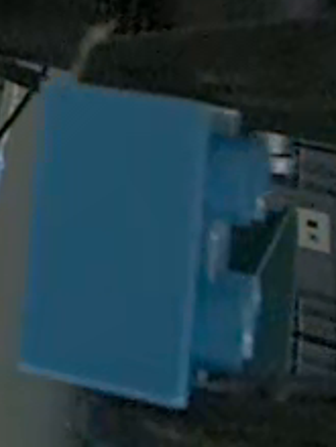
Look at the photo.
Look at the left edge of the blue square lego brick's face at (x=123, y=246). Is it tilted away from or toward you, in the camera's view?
Away
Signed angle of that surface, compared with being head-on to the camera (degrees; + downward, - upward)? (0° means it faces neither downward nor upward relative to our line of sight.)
4
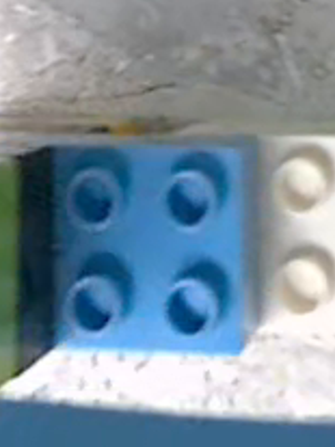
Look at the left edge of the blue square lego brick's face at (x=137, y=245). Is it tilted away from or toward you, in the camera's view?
Away
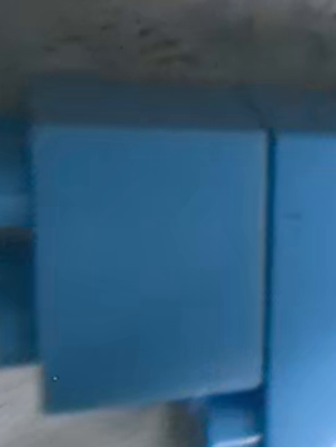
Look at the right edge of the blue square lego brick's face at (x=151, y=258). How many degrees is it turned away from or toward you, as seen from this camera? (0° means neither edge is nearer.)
3° toward
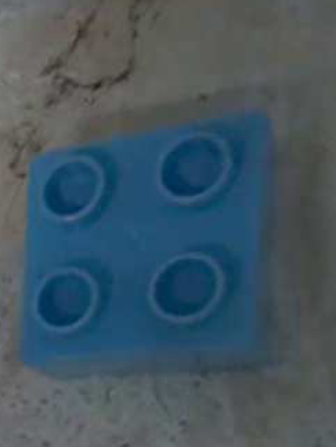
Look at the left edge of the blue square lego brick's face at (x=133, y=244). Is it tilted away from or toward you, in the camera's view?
Away
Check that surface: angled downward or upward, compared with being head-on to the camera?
Up
